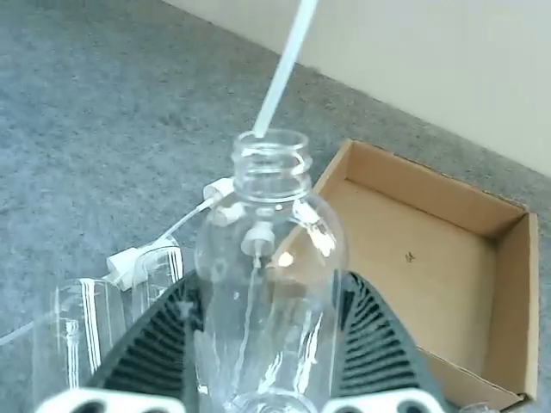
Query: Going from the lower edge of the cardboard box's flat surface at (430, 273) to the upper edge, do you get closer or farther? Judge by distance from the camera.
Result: farther
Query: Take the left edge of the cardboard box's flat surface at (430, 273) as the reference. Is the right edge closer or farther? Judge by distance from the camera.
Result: farther
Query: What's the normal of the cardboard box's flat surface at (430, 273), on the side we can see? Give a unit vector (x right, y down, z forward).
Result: [0.13, -0.68, -0.72]
